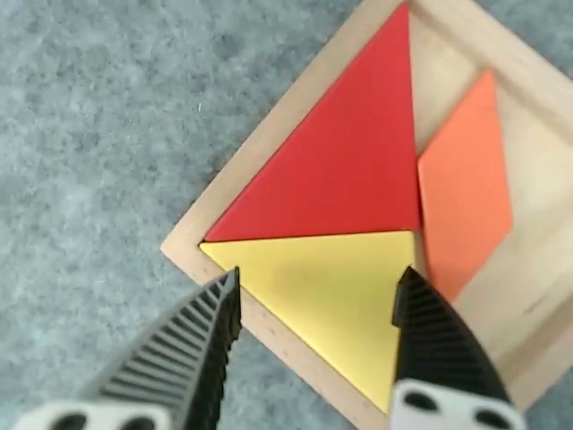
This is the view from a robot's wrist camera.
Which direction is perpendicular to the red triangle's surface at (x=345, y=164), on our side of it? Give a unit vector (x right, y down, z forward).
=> [-0.11, 0.07, -0.99]
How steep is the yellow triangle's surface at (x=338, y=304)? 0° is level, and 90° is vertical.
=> 2°.
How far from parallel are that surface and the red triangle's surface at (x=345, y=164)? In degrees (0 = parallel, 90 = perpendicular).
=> 2°.
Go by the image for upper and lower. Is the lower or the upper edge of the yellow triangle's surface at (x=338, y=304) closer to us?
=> The upper edge.
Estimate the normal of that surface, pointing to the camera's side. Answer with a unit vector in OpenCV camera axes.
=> [-0.10, 0.10, -0.99]
